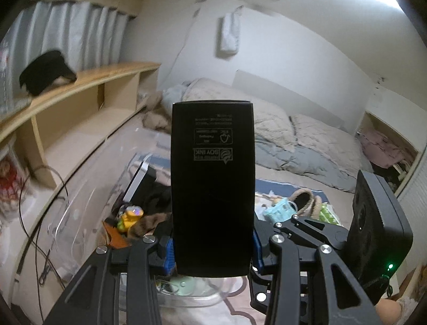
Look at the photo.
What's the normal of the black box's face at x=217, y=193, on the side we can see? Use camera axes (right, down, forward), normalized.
(0.00, 0.01, -1.00)

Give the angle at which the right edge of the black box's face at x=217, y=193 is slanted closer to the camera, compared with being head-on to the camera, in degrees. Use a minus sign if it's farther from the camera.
-1

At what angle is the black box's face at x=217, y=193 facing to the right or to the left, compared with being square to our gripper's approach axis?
1° left

